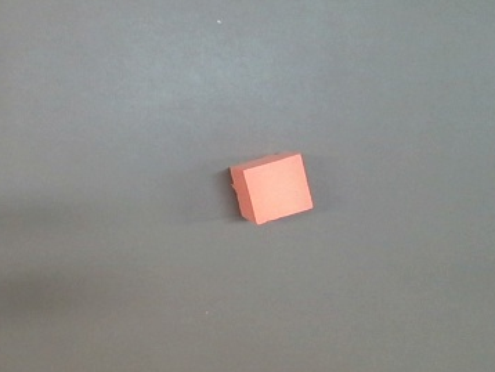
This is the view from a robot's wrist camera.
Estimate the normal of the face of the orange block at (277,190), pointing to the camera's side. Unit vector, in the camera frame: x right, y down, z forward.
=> x=0.25, y=0.10, z=-0.96
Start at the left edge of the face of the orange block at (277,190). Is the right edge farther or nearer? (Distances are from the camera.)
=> farther
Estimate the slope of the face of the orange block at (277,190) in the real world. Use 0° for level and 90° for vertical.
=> 1°
